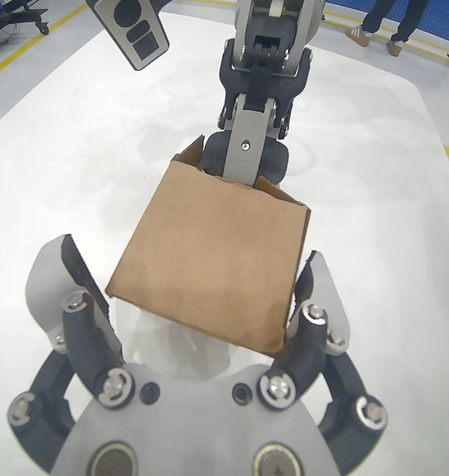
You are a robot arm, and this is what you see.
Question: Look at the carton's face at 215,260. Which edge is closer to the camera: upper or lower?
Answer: the lower edge

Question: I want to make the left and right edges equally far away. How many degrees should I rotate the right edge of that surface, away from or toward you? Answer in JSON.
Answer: {"turn": "toward", "degrees": 6}

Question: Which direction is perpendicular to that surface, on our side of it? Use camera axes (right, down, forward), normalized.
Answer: x=0.13, y=-0.39, z=-0.91

